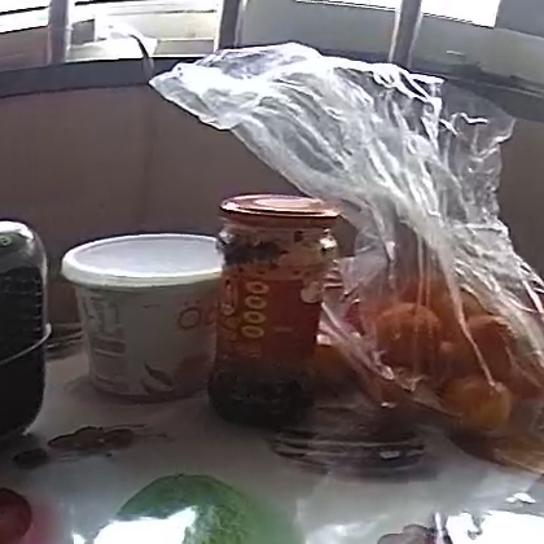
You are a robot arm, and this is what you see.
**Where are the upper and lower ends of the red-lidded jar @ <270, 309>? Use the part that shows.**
<279, 194> and <263, 426>

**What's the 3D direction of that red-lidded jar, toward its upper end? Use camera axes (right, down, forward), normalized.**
x=0.05, y=-0.96, z=-0.28

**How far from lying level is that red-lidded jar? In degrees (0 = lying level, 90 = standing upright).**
89 degrees.

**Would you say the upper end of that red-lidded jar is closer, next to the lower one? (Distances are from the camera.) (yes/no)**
Yes.

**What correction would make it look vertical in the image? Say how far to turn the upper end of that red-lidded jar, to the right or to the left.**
Turn it left by 4 degrees.

